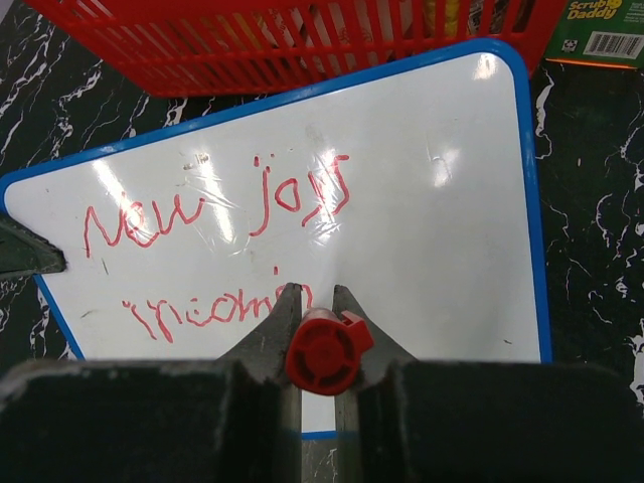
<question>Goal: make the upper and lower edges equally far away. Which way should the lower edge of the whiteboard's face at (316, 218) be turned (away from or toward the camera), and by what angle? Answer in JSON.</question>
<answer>{"turn": "toward", "degrees": 16}</answer>
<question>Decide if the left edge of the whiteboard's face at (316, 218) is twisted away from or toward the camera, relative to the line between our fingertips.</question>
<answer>away</answer>
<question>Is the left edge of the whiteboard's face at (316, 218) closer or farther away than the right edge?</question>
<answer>farther away</answer>
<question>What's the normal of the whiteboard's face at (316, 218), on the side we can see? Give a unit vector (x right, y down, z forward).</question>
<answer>(-0.19, 0.32, -0.93)</answer>
